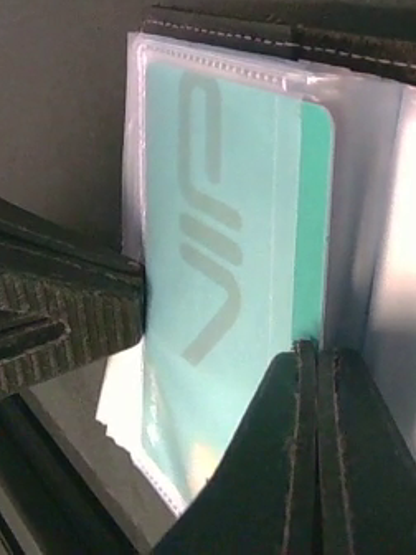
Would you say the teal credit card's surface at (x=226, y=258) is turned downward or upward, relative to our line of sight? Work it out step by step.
Normal (right, down, forward): (-0.83, 0.12, -0.54)
Result: Down

